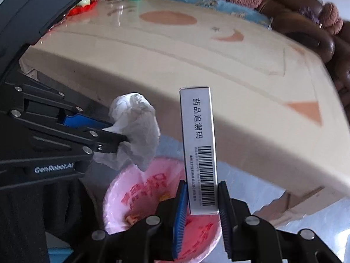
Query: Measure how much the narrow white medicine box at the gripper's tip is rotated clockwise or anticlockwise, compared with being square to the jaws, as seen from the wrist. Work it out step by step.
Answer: Ends: upper [193, 86]; lower [206, 215]
Axis, lower to upper (right, down, forward): x=-0.11, y=-0.99, z=0.00
Fingers: x=0.15, y=-0.20, z=0.97
Result: anticlockwise by 6°
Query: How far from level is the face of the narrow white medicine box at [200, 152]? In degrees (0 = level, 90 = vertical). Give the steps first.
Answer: Normal (right, down, forward): x=-0.21, y=0.02, z=-0.98
Up: x=0.09, y=-0.63, z=-0.77
Result: 44°
